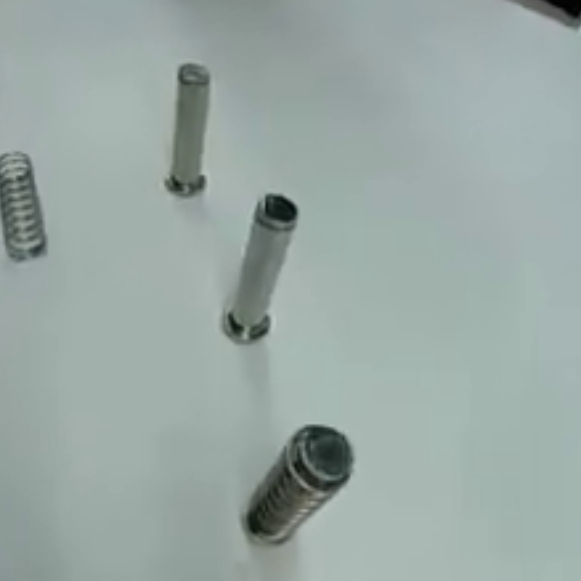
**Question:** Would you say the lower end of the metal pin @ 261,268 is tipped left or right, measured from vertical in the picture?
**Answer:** left

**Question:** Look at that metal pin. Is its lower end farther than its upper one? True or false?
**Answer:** true

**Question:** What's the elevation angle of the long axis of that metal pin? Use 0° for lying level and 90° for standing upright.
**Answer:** 88 degrees

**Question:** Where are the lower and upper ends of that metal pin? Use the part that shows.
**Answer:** 239,342 and 281,195

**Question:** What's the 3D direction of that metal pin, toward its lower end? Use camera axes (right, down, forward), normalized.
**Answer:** [-0.23, 0.59, 0.77]

